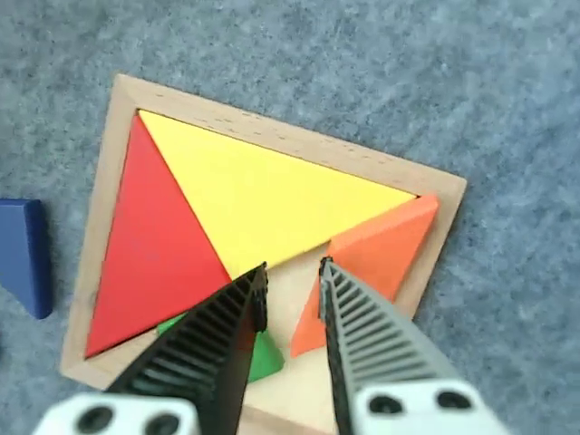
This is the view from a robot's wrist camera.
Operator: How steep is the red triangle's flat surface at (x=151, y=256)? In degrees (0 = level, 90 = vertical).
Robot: 1°
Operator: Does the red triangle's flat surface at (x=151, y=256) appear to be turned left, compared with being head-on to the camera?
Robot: yep
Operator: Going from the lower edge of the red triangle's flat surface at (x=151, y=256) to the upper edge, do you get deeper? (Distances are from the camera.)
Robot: nope
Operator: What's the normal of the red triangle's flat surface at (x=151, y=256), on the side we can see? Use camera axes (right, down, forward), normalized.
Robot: (-0.16, 0.20, -0.97)
